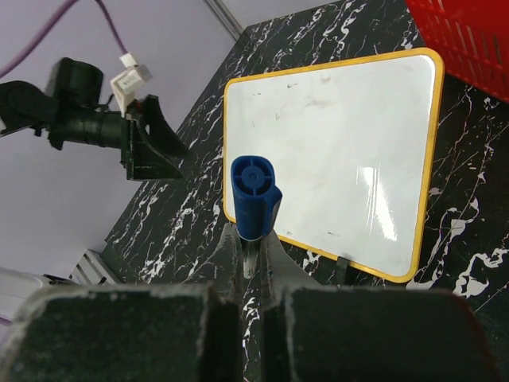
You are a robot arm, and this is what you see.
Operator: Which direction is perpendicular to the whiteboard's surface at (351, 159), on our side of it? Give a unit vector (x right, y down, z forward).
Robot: [-0.75, 0.11, -0.65]
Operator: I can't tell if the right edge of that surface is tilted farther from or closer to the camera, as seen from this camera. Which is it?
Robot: closer to the camera
